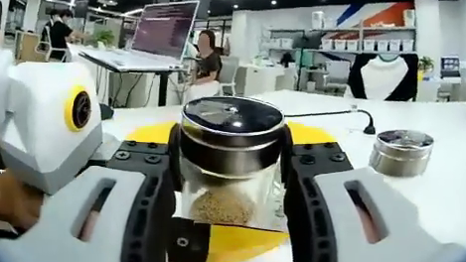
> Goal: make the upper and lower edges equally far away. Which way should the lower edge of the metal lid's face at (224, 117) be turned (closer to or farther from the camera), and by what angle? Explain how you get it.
Normal (right, down, forward): [0.06, -0.84, -0.55]
Result: turn it farther from the camera by 60°
